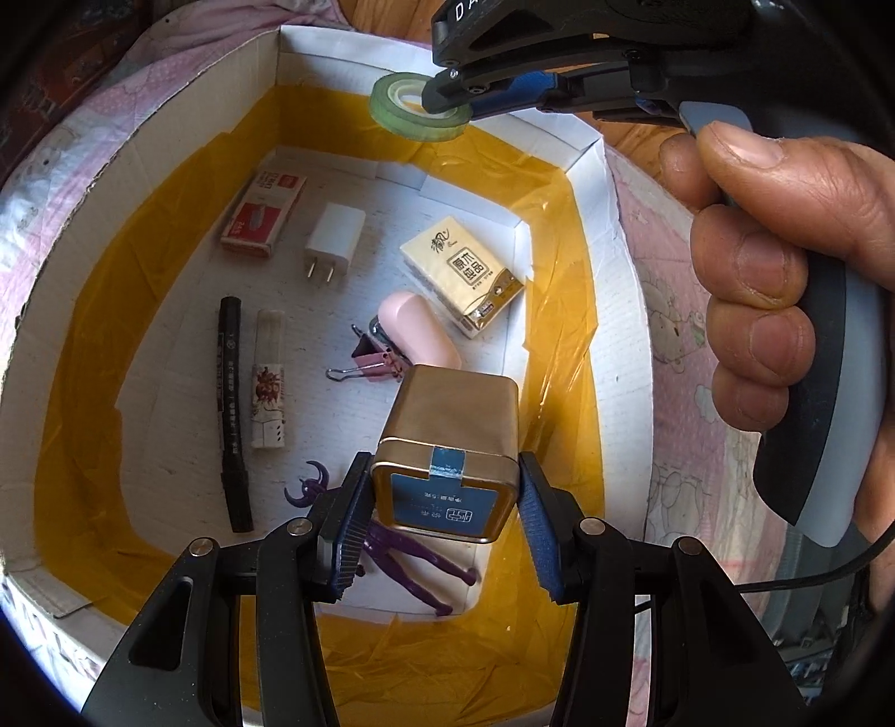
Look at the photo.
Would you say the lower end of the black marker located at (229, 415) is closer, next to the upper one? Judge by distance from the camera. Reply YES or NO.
YES
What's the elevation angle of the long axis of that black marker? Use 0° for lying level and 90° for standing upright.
0 degrees.
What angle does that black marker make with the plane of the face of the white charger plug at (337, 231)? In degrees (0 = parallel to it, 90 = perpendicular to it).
2 degrees.
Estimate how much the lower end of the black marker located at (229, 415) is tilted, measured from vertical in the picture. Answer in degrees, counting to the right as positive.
3
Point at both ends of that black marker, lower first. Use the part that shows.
(243, 532) and (231, 296)
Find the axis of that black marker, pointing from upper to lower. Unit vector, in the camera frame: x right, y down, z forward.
(0.15, 0.96, -0.23)
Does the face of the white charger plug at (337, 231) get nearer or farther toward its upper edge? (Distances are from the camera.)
Farther.
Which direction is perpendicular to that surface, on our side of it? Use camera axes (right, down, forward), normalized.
(0.37, -0.24, -0.90)
